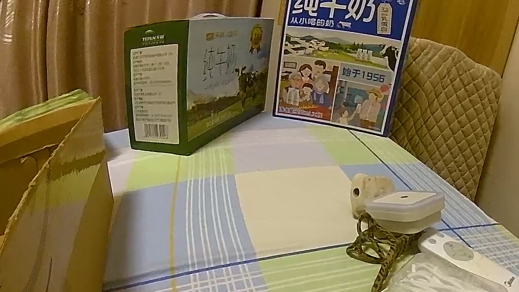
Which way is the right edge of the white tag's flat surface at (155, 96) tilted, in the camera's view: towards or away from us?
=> towards
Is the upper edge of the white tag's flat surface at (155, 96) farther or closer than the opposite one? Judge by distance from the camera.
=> closer
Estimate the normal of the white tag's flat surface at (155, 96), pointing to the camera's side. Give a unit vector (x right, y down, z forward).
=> [-0.43, 0.31, -0.85]
